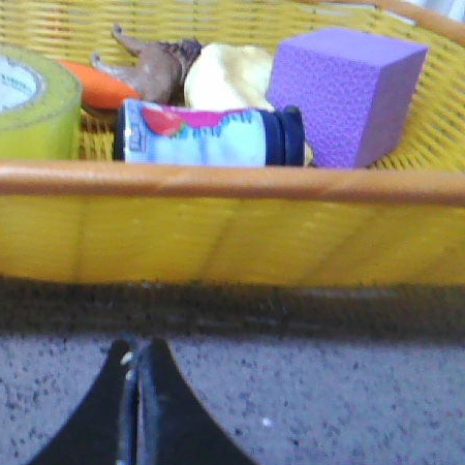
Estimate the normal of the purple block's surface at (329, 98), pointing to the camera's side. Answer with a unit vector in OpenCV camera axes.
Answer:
[-0.57, 0.31, -0.76]
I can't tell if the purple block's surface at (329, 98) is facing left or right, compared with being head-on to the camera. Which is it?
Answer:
Left
